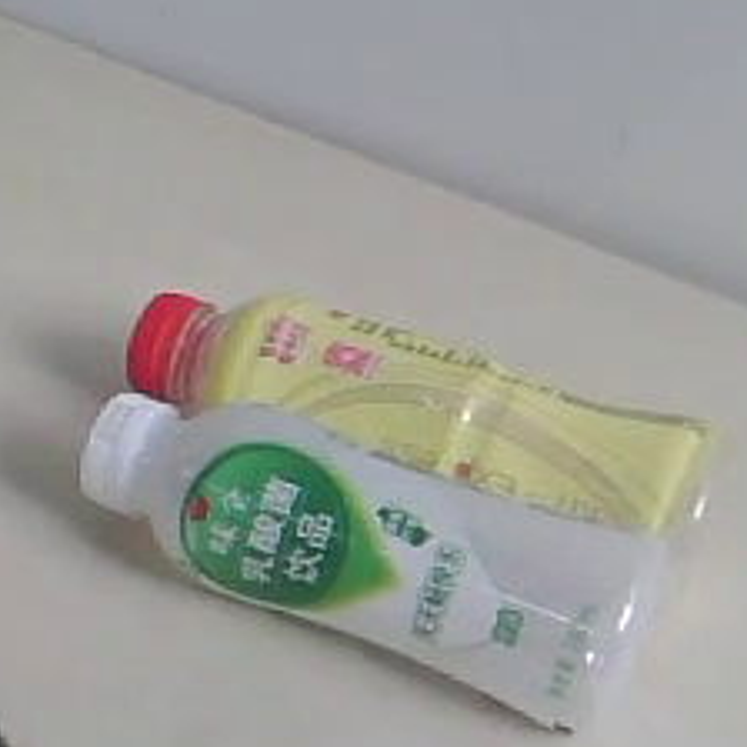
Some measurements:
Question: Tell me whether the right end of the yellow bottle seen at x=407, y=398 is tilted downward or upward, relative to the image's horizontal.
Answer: Down.

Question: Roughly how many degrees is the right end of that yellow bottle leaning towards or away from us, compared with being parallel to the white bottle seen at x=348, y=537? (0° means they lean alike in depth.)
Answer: Towards by 4 degrees.

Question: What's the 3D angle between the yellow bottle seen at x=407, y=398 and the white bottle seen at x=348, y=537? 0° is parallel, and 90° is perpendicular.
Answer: 4 degrees.

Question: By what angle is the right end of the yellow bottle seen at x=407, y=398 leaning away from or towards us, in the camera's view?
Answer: Towards by 18 degrees.

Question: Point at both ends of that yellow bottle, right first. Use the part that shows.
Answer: x=706, y=495 and x=140, y=311

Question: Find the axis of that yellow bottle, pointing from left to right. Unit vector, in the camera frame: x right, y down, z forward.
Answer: [0.90, 0.30, -0.32]

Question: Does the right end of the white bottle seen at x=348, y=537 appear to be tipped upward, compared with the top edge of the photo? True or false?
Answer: False.

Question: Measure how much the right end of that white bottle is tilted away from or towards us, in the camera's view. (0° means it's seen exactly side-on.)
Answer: Towards by 14 degrees.

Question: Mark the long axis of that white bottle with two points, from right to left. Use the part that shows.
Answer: x=635, y=651 and x=90, y=435

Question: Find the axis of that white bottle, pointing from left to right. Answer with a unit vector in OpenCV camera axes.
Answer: [0.91, 0.32, -0.26]

